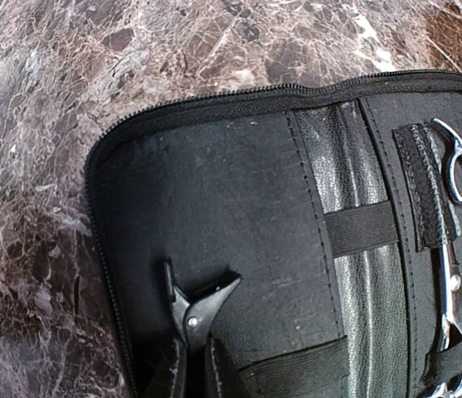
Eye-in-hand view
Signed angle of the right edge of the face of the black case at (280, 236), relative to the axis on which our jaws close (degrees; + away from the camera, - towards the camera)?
-5
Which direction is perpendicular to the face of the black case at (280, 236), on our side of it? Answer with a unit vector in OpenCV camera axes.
x=0.04, y=-0.14, z=-0.99
